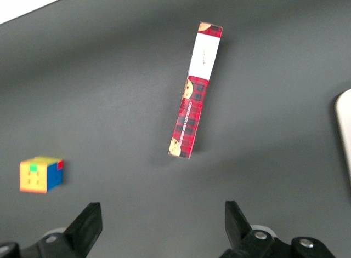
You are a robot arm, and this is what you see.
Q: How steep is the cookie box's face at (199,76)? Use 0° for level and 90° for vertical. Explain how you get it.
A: Normal (right, down, forward): [-0.03, 0.03, -1.00]
Up: [-0.04, 0.07, -1.00]
Result: 3°
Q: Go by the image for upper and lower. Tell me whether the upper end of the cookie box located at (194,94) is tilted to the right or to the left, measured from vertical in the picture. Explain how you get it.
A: Ends: upper (211,24); lower (179,157)
Result: to the right
